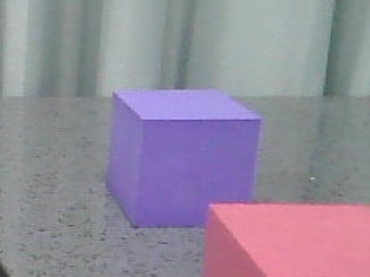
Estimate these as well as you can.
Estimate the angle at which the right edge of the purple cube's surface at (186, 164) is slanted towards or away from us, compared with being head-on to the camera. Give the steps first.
Normal (right, down, forward): (0.30, 0.32, -0.90)
Result: Away by 18°.

